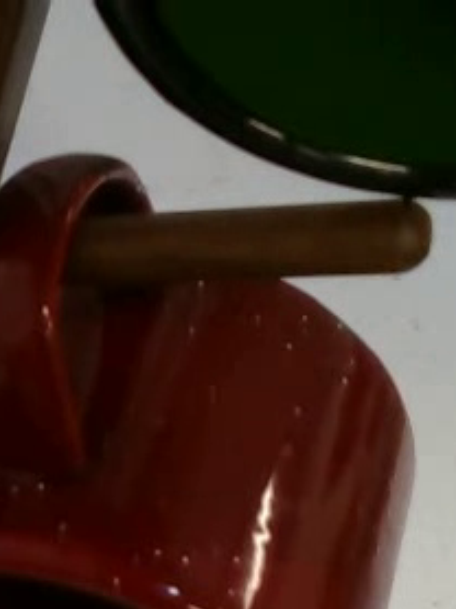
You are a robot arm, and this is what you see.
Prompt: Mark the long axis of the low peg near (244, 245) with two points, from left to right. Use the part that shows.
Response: (70, 255) and (430, 235)

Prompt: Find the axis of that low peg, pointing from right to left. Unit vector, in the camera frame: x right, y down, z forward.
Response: x=-0.93, y=0.01, z=0.36

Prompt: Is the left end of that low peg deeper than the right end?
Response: yes

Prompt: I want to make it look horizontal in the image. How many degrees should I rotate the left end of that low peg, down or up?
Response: turn it up by 3°

